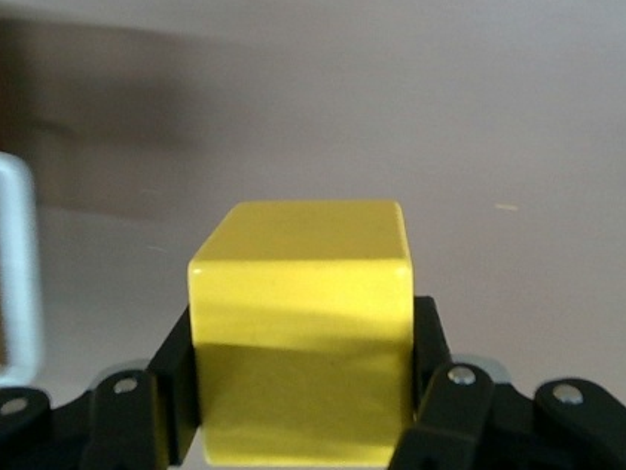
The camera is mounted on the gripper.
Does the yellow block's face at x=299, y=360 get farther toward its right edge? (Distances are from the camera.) Nope.
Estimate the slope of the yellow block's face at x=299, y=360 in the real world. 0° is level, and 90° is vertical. 12 deg.
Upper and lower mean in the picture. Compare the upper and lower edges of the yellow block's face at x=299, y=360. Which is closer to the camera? Upper.
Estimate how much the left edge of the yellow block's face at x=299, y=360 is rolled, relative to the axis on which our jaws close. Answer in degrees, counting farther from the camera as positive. 5
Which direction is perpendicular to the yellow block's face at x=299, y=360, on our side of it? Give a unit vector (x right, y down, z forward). [-0.14, 0.23, -0.96]
